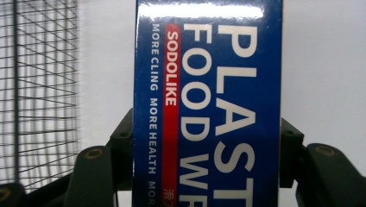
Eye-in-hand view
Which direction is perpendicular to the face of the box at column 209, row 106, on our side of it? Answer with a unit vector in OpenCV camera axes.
x=-0.02, y=0.00, z=-1.00
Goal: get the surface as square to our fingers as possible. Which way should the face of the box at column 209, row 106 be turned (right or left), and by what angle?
Turn it right by 2 degrees
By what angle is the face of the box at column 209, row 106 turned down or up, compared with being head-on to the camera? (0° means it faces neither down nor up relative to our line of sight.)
Down by 1 degree
